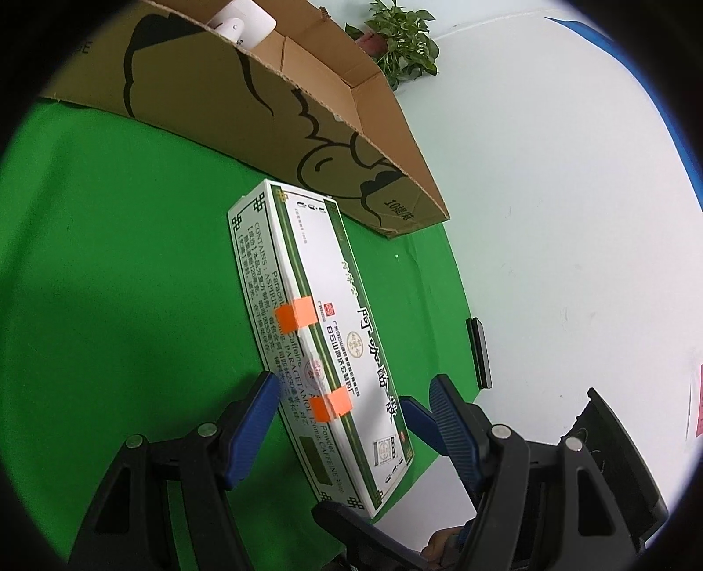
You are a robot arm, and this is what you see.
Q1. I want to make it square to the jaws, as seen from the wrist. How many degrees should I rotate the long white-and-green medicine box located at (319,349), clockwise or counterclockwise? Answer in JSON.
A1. {"turn": "clockwise", "degrees": 17}

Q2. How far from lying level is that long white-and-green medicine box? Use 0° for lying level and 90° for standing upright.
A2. 1°

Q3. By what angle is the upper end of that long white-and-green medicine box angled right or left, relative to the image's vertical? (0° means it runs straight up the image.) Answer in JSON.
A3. {"direction": "left", "degrees": 15}

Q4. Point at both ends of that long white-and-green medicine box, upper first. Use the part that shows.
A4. (279,175) and (372,517)

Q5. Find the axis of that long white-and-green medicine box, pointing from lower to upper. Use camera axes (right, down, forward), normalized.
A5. (-0.26, -0.95, 0.17)

